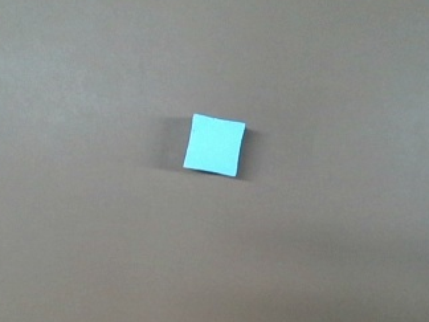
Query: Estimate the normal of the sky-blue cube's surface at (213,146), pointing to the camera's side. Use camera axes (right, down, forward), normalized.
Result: (0.05, -0.03, -1.00)
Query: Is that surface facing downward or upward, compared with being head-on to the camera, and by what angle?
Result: 3° upward.
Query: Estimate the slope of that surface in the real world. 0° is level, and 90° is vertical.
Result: 2°.
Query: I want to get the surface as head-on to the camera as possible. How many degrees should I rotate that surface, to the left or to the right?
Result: Turn it 3° to the left.
